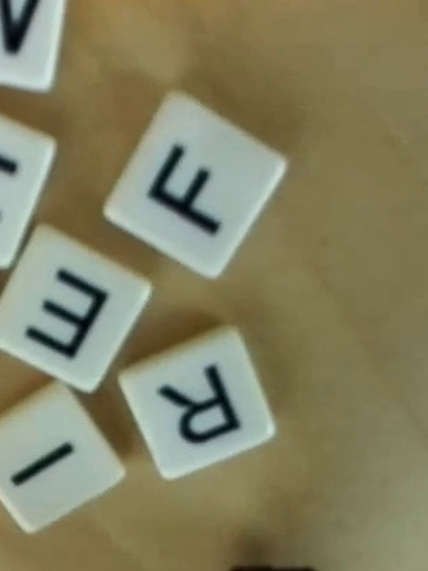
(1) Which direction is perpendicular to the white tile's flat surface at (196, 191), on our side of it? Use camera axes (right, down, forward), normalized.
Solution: [0.16, 0.23, -0.96]
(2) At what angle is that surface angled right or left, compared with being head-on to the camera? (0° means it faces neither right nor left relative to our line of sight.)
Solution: right by 8 degrees
